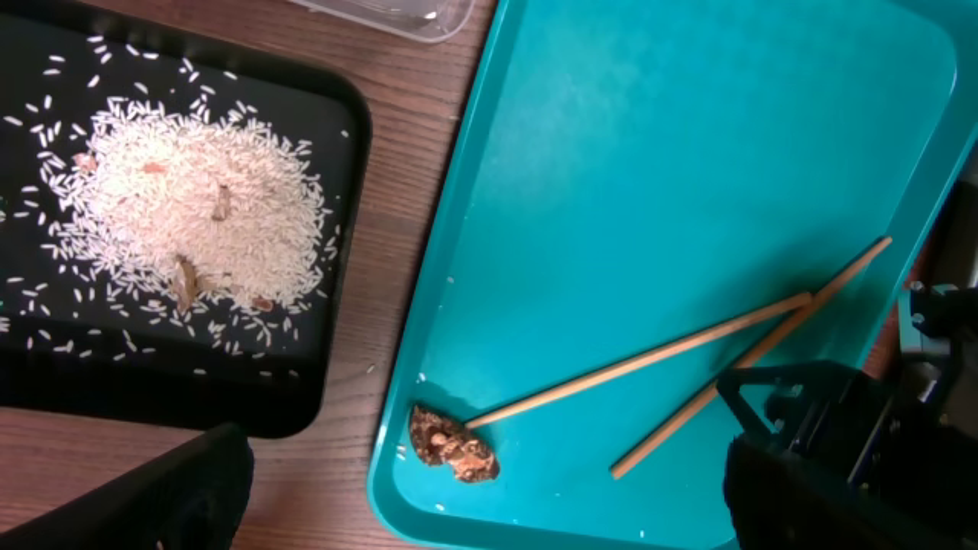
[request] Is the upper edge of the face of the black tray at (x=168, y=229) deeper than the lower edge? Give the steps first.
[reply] Normal (right, down, forward): [0.15, 0.25, -0.96]
Result: no
